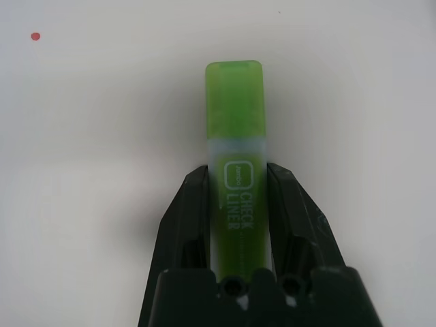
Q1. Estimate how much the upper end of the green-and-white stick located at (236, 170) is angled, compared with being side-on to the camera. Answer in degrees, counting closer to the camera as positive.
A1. -2

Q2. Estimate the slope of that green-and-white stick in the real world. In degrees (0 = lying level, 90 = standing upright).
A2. 2°

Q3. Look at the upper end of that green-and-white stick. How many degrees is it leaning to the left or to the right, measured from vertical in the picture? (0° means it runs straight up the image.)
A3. to the left by 3°

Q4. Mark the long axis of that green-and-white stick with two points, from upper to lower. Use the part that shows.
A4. (231, 61) and (241, 280)

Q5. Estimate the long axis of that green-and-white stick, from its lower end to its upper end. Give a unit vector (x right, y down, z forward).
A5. x=-0.04, y=-1.00, z=0.06

